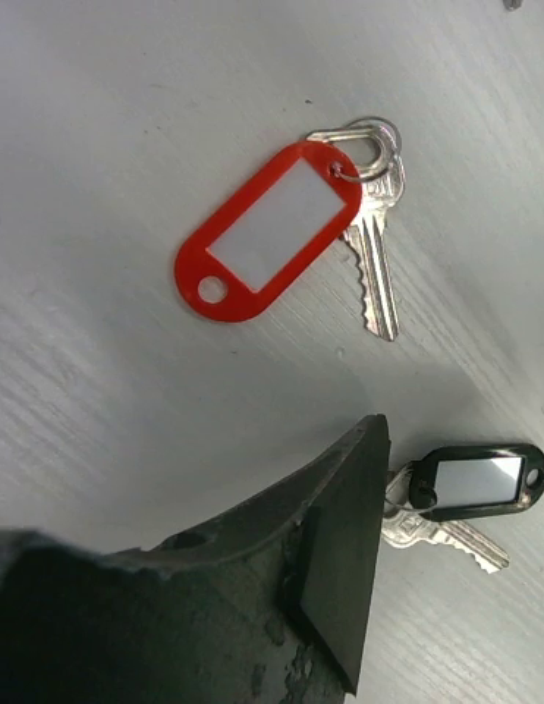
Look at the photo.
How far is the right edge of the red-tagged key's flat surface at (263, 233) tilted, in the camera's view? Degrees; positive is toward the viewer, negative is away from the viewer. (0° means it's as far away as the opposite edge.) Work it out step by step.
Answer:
Normal (right, down, forward): (0.11, 0.23, -0.97)
Result: -5
